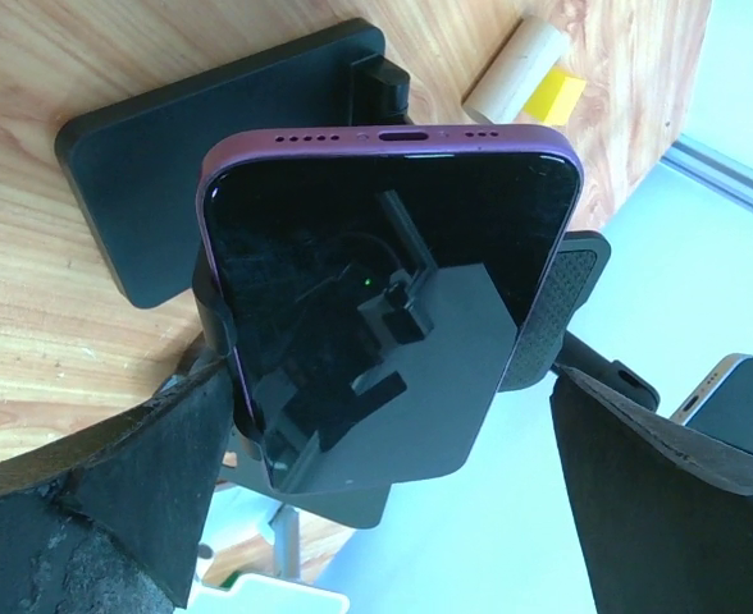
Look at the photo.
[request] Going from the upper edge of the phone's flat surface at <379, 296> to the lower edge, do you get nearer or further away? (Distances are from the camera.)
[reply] further away
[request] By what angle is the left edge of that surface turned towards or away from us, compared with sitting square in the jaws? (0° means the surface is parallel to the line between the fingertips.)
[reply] 9 deg towards
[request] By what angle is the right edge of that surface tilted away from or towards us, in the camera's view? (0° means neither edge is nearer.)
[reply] 10 deg away
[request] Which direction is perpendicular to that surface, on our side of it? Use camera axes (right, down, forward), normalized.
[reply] x=0.12, y=0.66, z=-0.75
